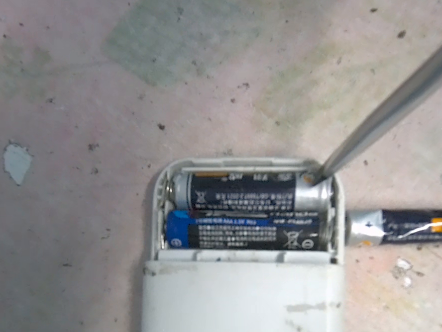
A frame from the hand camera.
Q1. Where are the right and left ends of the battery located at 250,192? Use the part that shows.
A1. 332,192 and 171,192

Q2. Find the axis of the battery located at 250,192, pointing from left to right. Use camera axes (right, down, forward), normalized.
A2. x=0.99, y=-0.01, z=-0.12

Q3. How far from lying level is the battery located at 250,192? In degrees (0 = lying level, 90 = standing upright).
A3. 2°

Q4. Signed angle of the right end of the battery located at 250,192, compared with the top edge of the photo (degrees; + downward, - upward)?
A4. 0

